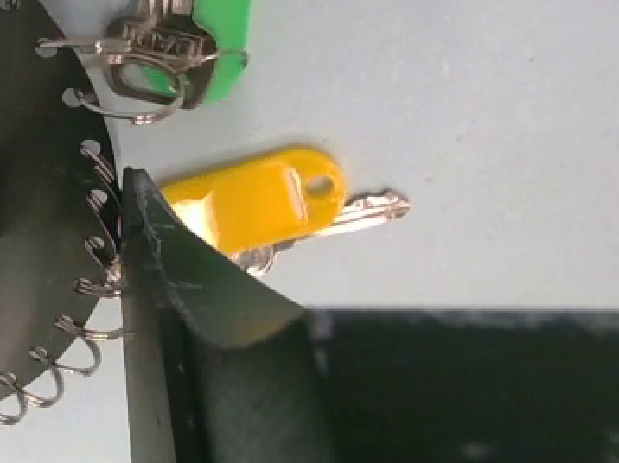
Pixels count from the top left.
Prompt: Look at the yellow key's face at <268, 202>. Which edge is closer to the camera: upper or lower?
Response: The upper edge

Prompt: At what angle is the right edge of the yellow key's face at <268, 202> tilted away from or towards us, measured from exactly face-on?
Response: Away from us by 11°

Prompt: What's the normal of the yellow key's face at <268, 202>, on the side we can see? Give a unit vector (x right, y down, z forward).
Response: [0.20, 0.52, -0.83]

